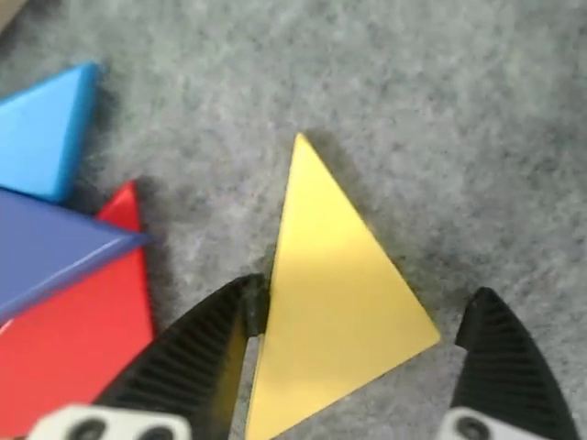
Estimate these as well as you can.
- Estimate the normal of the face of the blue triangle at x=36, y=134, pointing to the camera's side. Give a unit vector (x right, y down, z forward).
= (0.05, 0.40, -0.92)
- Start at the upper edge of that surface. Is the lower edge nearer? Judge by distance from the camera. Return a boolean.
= False
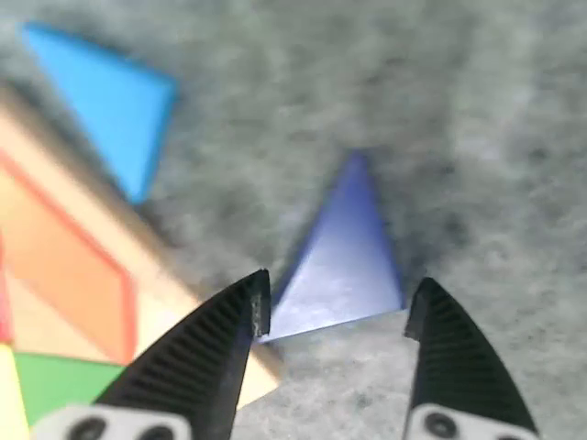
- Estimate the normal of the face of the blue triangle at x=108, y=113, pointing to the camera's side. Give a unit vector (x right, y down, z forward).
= (-0.08, 0.45, -0.89)
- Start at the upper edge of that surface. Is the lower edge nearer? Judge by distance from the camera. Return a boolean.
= False
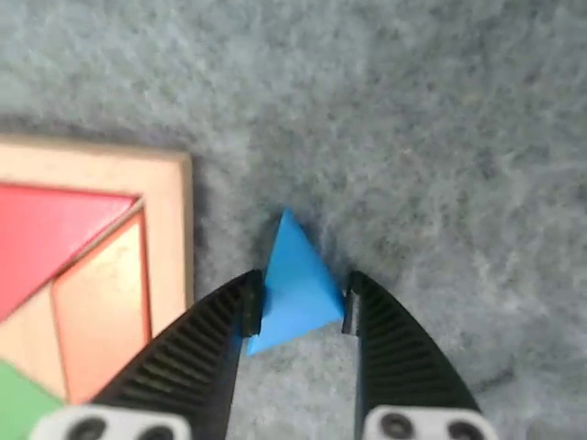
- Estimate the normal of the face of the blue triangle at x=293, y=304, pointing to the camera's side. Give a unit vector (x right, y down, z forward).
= (-0.03, 0.31, -0.95)
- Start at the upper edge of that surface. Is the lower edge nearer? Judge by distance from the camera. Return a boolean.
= False
